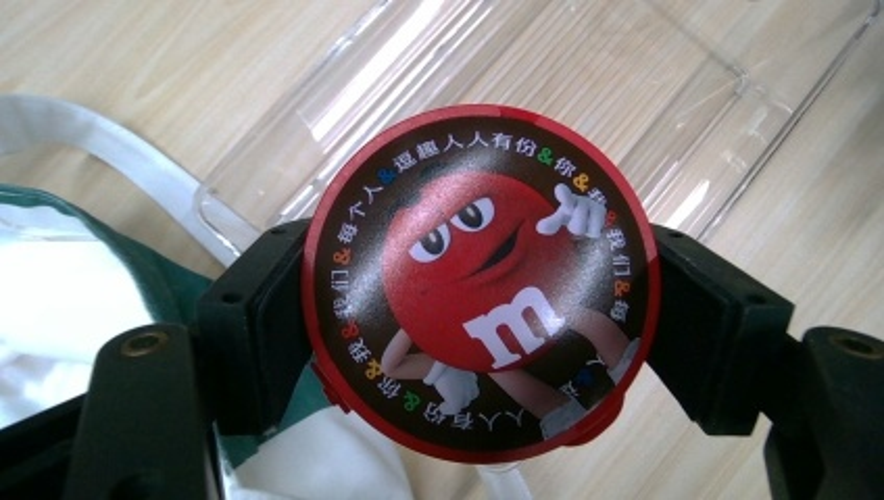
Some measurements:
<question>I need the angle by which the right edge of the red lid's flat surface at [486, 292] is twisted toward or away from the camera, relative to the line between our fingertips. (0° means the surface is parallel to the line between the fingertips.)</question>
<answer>0 deg.</answer>
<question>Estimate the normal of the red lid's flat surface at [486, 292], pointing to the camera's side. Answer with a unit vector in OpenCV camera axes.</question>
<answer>x=0.00, y=-0.03, z=-1.00</answer>
